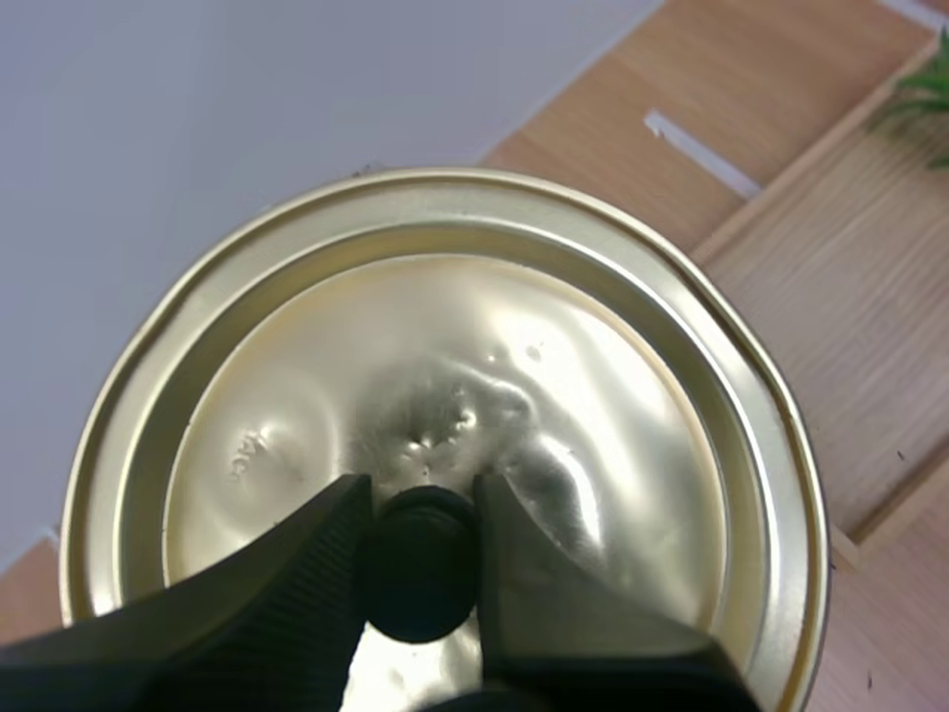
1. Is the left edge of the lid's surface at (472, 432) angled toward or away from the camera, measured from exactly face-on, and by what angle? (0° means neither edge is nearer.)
5° away.
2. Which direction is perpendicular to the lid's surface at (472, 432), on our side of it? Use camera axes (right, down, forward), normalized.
(-0.09, -0.09, -0.99)
